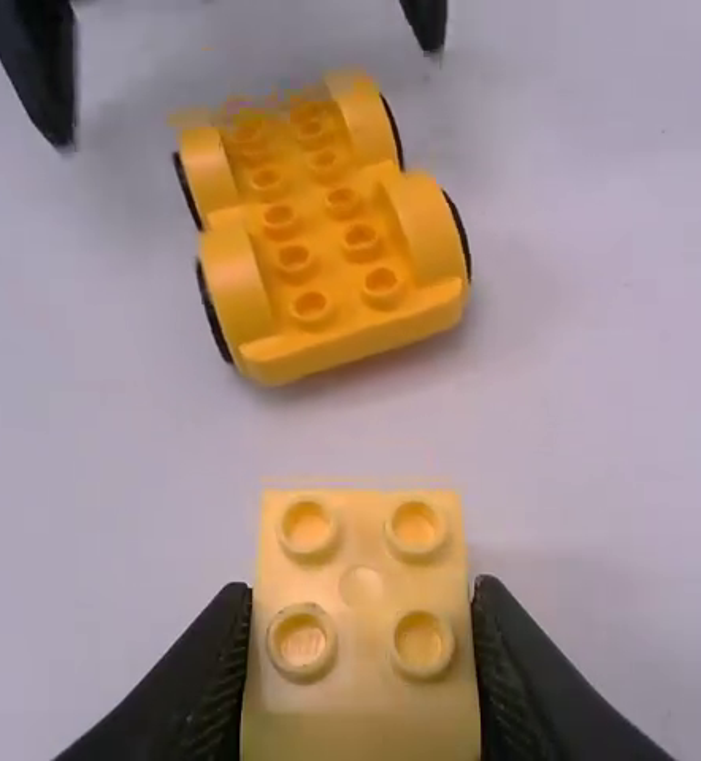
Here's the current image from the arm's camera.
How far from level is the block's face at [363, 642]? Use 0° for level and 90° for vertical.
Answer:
6°
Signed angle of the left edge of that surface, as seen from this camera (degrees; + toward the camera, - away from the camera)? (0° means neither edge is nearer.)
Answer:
-1
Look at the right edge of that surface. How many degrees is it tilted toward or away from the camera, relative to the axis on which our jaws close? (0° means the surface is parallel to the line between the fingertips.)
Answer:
1° toward the camera
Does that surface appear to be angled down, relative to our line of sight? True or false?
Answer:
false
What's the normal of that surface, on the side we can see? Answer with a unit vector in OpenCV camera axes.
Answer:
x=-0.04, y=-0.55, z=-0.83
